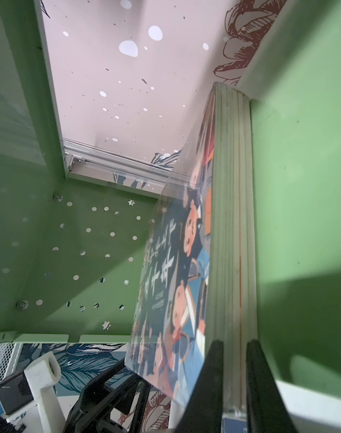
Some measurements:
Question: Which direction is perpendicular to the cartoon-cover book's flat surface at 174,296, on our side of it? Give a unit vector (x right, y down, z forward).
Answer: (-0.96, -0.20, -0.17)

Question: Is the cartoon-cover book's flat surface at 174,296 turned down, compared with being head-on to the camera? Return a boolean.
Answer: false

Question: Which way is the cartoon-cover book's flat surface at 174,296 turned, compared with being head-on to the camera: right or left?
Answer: left

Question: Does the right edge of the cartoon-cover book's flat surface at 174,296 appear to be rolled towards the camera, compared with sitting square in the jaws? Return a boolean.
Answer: true

